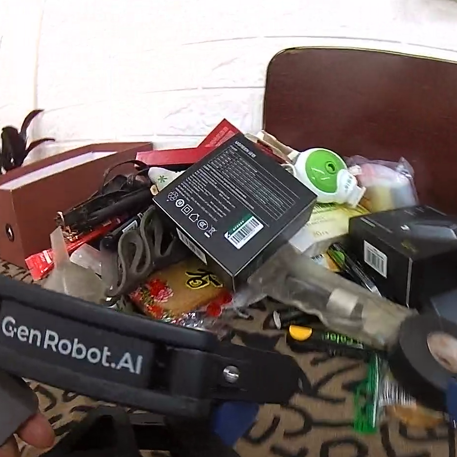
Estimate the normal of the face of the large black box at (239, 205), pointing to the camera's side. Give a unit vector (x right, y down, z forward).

(-0.03, -0.46, -0.89)

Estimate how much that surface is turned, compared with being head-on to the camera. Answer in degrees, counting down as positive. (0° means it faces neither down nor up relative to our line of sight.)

-31

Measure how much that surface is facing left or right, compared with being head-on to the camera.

0 degrees

